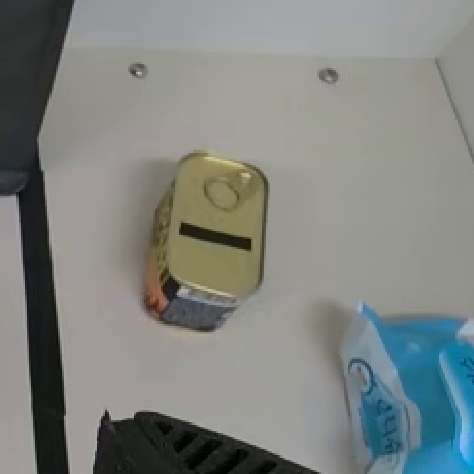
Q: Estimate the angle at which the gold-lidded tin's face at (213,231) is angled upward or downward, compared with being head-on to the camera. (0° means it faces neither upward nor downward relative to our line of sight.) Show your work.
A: Normal (right, down, forward): x=0.38, y=-0.56, z=-0.74
Result: 37 degrees up
